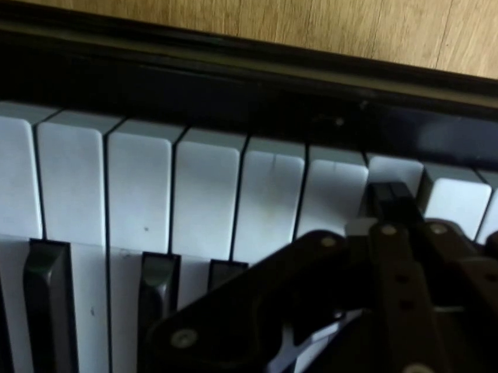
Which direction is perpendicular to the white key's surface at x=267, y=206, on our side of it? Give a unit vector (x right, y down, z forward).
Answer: x=-0.13, y=0.41, z=-0.90
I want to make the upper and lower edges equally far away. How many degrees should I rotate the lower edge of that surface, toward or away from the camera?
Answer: Turn it 27 deg toward the camera
